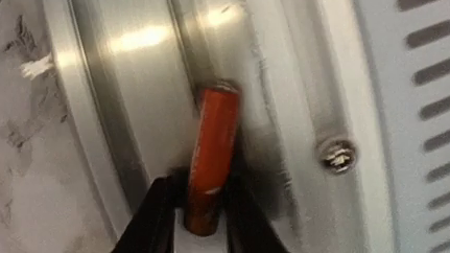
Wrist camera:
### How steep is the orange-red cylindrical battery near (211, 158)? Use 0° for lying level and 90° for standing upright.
1°.

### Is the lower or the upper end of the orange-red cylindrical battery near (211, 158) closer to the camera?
Upper.

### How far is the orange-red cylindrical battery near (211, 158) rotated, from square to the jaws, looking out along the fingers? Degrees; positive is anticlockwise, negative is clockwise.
-12

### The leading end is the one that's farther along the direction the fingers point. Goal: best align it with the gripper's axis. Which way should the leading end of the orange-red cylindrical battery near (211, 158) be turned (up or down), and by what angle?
Turn it down by 65°.

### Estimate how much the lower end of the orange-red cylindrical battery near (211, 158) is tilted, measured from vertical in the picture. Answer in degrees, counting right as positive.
-11

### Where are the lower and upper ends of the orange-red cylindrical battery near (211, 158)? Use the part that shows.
(195, 235) and (226, 81)

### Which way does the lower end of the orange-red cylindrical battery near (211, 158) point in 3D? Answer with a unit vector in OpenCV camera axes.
x=-0.18, y=0.94, z=0.29

